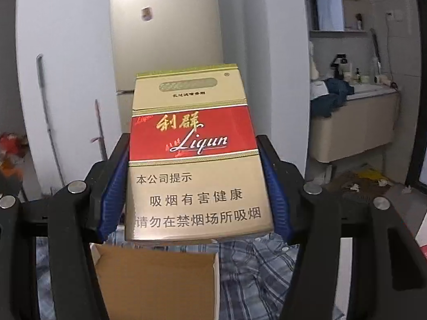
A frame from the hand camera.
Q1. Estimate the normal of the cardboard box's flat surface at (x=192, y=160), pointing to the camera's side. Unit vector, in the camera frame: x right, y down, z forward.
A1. (0.00, -0.41, -0.91)

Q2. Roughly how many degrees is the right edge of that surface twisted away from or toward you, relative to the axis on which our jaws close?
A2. 4° toward

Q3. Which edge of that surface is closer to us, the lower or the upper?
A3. lower

